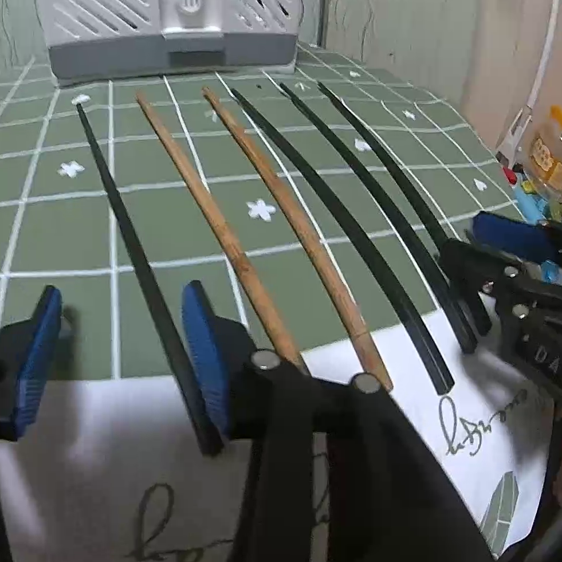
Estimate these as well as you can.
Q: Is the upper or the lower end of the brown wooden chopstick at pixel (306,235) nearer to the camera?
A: The lower end.
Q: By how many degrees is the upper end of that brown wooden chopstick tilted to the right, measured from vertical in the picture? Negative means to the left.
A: -31
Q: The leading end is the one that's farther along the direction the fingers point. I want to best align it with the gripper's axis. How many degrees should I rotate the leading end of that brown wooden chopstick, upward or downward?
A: Turn it 27° downward.
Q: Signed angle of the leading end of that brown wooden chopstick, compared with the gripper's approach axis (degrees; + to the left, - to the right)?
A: 7
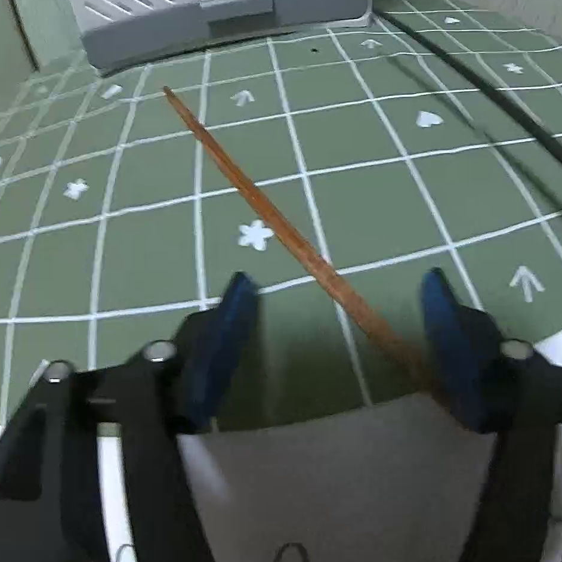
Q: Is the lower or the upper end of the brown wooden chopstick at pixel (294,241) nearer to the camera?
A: The lower end.
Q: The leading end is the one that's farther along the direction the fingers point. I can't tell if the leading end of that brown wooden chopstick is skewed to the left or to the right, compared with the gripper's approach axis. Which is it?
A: To the left.
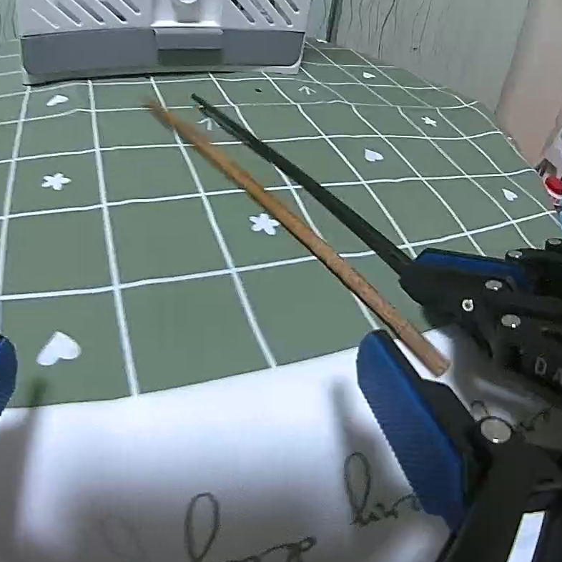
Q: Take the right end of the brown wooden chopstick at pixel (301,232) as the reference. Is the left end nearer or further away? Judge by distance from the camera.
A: Further away.
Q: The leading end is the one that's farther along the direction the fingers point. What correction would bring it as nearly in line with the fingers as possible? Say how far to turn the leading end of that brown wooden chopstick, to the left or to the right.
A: Turn it 35° to the right.
